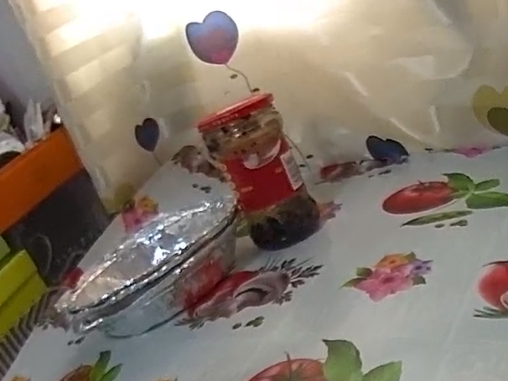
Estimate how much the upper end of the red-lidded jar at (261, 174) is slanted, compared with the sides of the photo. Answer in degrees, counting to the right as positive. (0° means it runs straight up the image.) -25
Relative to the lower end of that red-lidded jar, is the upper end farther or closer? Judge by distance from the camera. closer
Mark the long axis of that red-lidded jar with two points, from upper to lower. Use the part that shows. (229, 104) and (293, 244)
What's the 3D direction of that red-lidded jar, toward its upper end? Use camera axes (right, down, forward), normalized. (-0.42, -0.88, -0.24)
